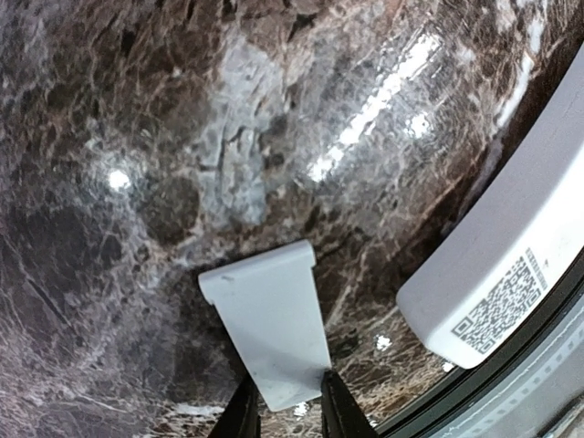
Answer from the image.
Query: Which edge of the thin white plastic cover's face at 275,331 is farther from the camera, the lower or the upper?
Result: lower
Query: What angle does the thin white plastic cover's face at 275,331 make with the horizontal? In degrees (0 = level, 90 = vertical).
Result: 3°
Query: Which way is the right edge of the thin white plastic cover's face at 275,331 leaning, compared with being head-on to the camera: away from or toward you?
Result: away
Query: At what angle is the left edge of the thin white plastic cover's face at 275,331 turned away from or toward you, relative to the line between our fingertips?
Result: toward by 12°
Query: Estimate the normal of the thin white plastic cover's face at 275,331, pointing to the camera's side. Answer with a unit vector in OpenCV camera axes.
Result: (0.22, 0.39, -0.90)
